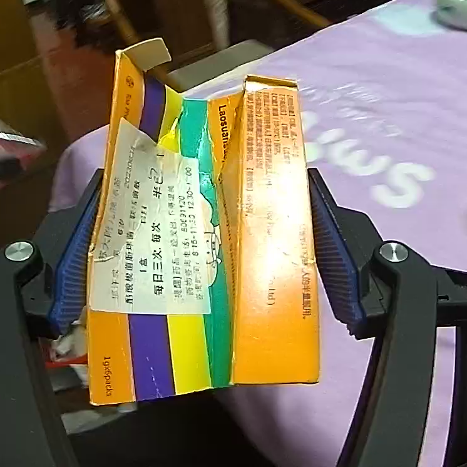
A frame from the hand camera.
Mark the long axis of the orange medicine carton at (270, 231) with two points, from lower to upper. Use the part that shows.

(277, 385) and (257, 74)

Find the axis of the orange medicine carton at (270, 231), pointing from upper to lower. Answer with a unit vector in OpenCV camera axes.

x=0.01, y=0.91, z=-0.41

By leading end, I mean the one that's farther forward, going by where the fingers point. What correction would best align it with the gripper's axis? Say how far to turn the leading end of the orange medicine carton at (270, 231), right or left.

Turn it 1 degree left

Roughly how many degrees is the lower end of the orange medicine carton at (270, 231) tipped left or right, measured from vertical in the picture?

4 degrees right

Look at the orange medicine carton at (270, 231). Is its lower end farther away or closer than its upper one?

Closer

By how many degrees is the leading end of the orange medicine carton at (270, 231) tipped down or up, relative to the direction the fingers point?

28 degrees up

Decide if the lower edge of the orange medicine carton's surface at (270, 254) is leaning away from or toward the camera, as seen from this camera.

Toward the camera

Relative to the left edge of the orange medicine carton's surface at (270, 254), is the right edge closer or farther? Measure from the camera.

Farther

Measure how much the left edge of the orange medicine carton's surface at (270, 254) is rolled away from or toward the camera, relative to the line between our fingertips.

4 degrees toward the camera

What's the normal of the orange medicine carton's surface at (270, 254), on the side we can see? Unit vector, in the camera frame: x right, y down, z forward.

x=0.13, y=-0.40, z=-0.91

